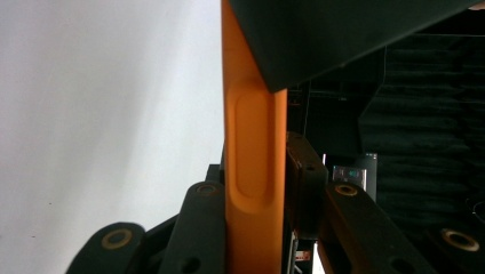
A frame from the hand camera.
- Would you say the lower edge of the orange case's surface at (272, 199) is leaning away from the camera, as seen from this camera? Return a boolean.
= true
